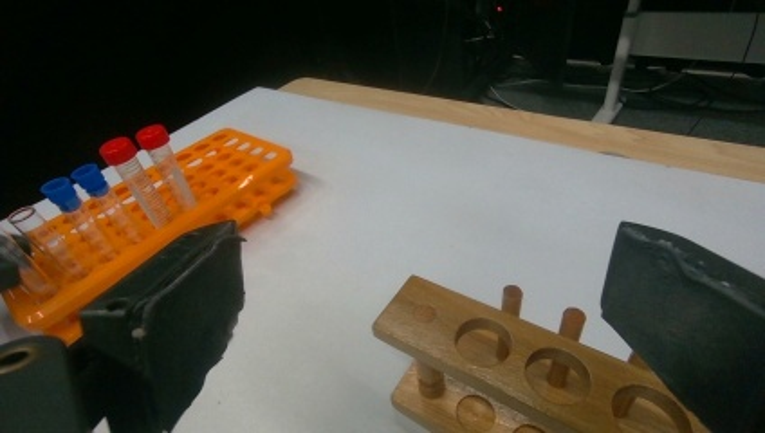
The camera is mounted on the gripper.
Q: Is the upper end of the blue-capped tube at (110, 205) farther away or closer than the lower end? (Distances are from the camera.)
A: Closer
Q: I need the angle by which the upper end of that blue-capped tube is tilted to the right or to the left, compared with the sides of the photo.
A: 37 degrees left
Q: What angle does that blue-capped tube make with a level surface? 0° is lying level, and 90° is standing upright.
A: 73 degrees
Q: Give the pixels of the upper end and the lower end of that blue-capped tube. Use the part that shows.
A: (81, 166) and (138, 242)
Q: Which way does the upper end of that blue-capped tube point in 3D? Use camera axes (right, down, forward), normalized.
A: [0.07, -0.61, -0.79]
